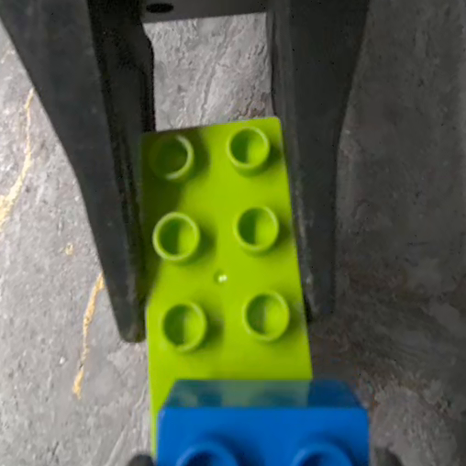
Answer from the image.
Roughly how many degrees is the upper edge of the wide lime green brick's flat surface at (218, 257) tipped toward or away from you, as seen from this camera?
away from me by 2°
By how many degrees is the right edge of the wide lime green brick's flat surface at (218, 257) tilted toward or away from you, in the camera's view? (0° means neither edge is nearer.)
toward me by 5°
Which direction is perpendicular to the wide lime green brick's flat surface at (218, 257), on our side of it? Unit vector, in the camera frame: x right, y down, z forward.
[-0.07, -0.07, -0.99]
